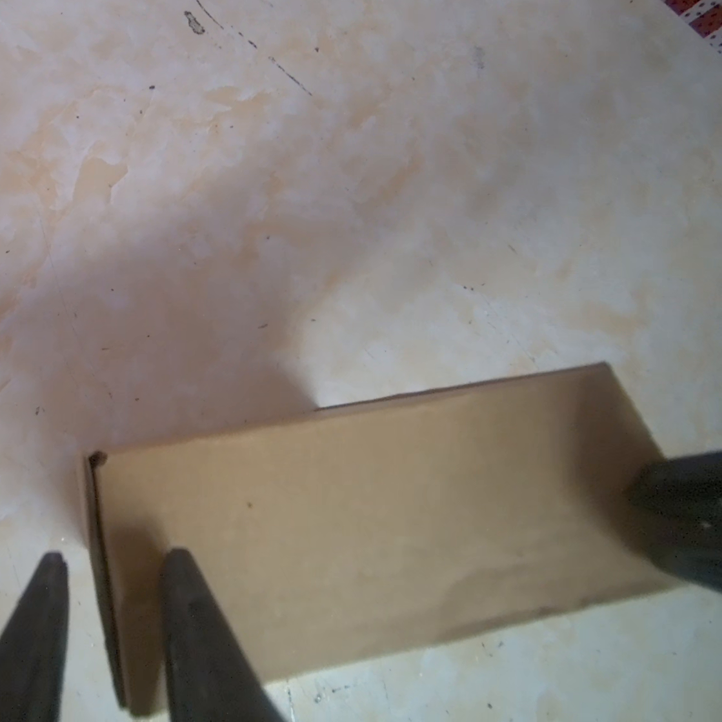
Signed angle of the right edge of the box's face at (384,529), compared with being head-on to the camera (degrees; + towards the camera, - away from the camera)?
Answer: -36
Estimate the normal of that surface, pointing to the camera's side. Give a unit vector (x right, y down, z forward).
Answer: (0.56, -0.20, -0.81)
